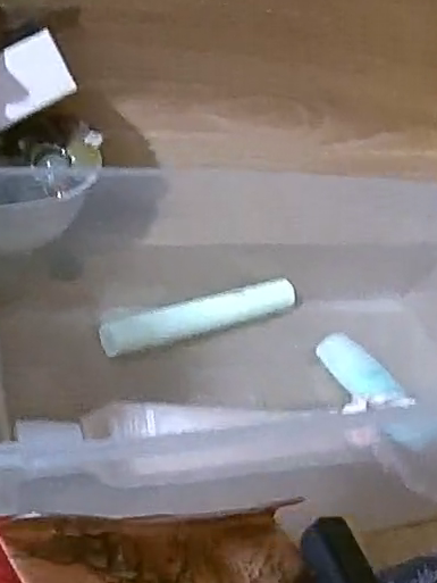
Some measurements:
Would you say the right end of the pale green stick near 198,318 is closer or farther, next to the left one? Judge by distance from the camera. farther
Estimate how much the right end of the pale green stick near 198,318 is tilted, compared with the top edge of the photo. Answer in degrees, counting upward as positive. 14
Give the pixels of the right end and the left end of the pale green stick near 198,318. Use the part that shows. 296,294 and 100,342
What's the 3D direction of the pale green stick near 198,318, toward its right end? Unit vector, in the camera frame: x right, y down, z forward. x=0.82, y=-0.19, z=0.53
